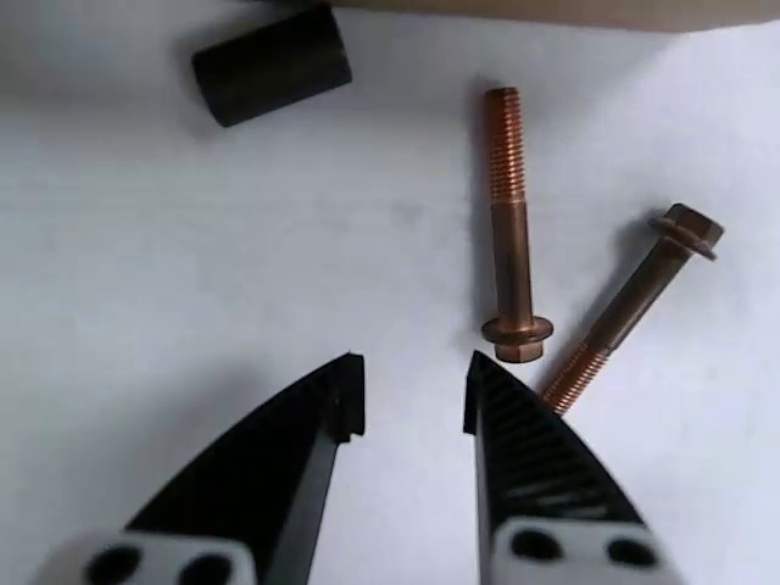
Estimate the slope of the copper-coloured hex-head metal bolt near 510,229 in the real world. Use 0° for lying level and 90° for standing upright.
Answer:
6°.
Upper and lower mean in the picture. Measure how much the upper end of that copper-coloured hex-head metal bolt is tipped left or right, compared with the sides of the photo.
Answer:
Left by 4°.
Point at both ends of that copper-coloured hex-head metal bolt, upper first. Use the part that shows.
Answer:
500,88 and 520,362
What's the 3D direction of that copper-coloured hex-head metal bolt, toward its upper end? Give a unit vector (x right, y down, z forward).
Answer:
(-0.12, -0.98, -0.19)
